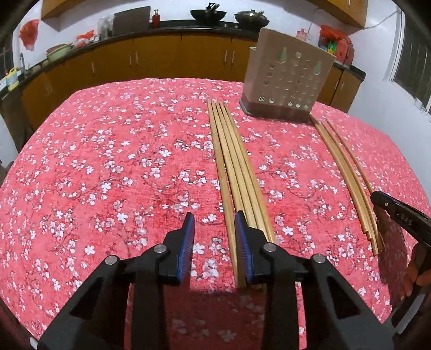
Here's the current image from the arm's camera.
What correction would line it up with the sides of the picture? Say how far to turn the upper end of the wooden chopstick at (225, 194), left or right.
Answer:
turn it 9° right
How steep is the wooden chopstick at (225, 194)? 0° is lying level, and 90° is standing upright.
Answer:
0°
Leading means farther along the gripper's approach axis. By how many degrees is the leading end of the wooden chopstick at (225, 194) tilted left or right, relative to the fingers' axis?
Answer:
7° left
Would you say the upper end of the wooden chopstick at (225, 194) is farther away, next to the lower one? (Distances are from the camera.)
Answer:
yes
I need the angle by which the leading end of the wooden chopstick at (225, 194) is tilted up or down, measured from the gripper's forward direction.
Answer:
36° up
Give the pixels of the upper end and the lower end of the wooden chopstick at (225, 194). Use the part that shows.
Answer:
(209, 100) and (239, 288)
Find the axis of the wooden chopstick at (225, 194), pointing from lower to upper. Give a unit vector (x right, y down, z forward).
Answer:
x=-0.10, y=-0.78, z=0.62
